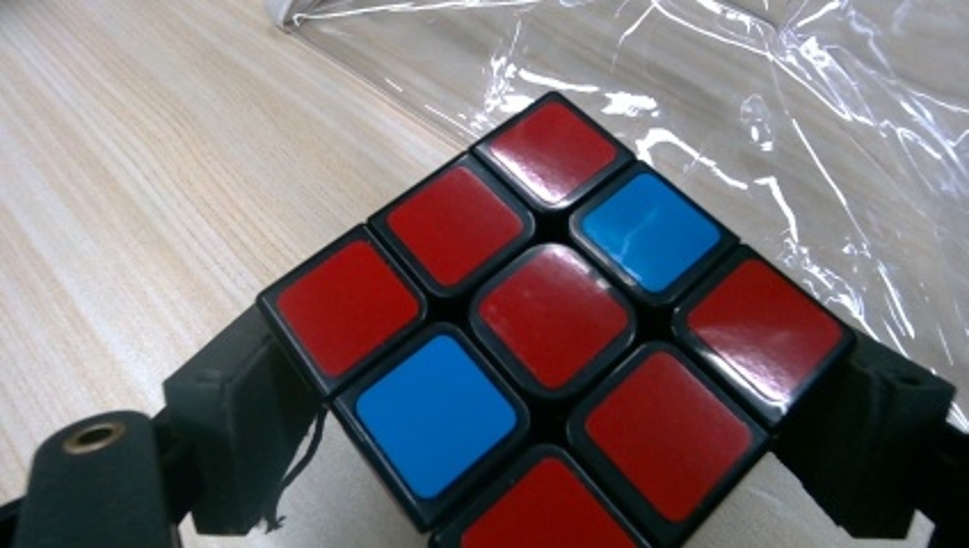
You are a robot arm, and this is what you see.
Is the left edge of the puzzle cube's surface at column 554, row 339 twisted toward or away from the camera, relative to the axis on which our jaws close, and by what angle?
2 deg away

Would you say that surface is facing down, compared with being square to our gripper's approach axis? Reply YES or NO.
NO

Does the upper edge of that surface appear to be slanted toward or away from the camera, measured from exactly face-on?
Away

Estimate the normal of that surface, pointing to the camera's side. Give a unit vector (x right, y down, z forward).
[-0.02, -0.40, -0.91]

